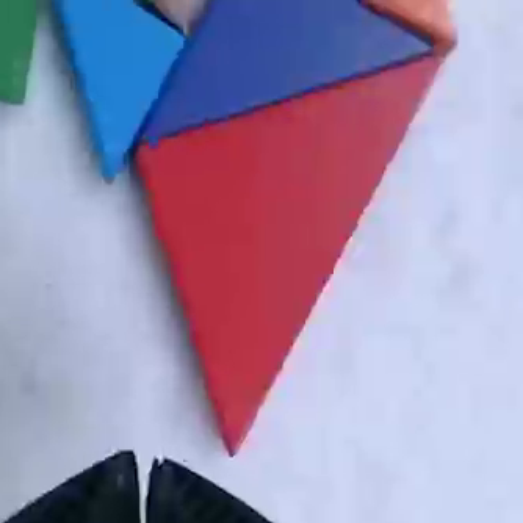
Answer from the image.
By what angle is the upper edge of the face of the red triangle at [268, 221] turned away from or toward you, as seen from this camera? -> away by 9°
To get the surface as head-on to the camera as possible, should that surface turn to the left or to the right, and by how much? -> turn it left by 12°
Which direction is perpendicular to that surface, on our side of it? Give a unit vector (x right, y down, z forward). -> [0.20, -0.10, -0.97]
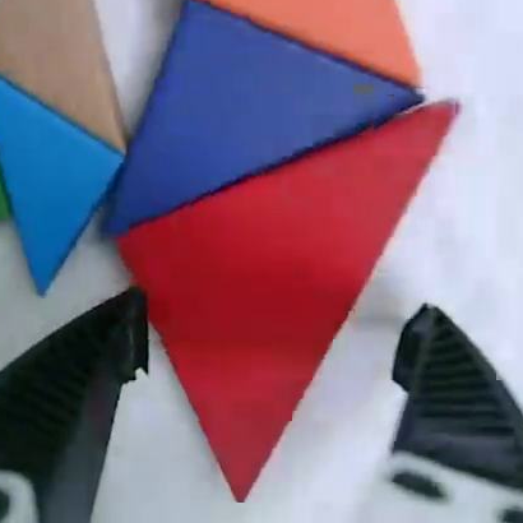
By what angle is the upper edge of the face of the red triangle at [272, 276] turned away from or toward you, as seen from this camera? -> toward by 26°
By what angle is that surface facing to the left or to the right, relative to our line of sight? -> right by 1°
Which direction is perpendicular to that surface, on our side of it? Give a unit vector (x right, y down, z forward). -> [0.00, 0.42, -0.91]
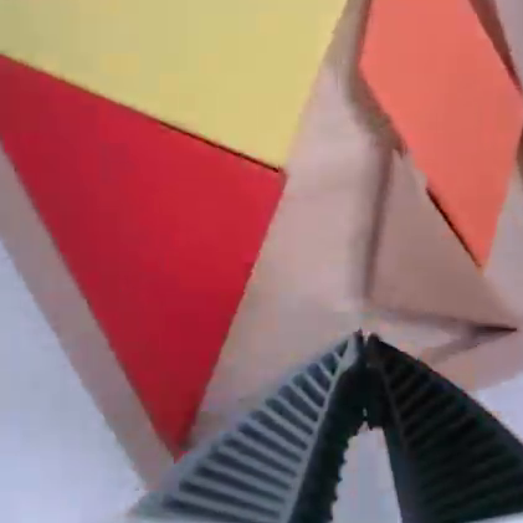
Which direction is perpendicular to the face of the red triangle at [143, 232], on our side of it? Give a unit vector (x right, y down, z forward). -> [-0.19, 0.34, -0.92]
